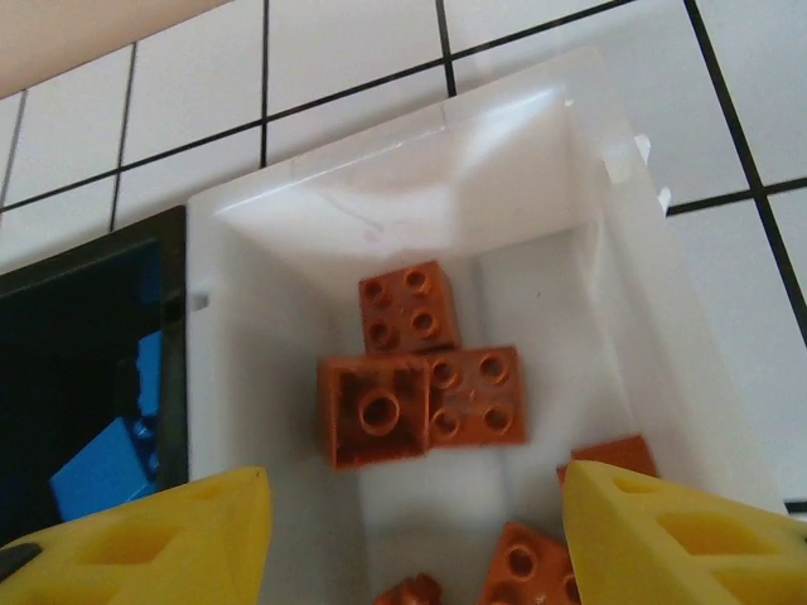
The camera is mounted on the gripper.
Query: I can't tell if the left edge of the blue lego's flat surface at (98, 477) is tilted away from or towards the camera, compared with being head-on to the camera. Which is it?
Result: Away.
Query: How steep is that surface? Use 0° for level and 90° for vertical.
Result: 2°.
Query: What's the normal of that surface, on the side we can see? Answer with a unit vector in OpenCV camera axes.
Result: x=-0.29, y=-0.30, z=-0.91
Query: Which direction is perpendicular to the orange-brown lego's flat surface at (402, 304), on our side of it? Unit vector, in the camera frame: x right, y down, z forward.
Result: x=-0.24, y=-0.23, z=-0.94
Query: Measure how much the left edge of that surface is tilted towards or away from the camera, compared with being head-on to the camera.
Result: Away by 14°.
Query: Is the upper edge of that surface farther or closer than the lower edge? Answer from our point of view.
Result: Farther.
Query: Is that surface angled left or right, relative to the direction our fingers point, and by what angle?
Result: Left by 17°.
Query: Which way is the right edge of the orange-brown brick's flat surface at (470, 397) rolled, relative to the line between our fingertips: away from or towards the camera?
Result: Towards.
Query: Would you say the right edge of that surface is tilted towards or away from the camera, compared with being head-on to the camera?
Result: Towards.
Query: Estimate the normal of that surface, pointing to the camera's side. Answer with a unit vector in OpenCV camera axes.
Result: x=-0.27, y=-0.20, z=-0.94
